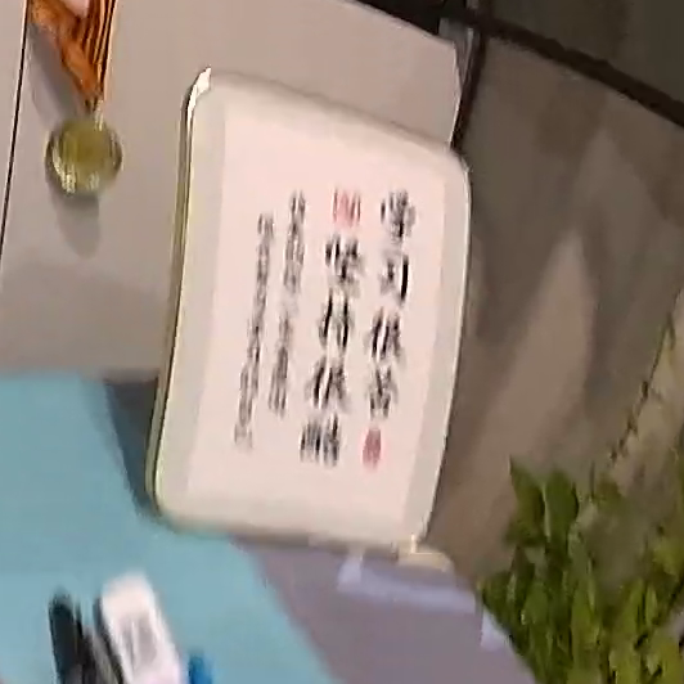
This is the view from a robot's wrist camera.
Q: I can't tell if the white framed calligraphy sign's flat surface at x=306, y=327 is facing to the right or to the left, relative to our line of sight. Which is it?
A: To the right.
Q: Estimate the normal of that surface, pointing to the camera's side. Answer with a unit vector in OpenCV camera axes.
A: (0.51, 0.05, -0.86)
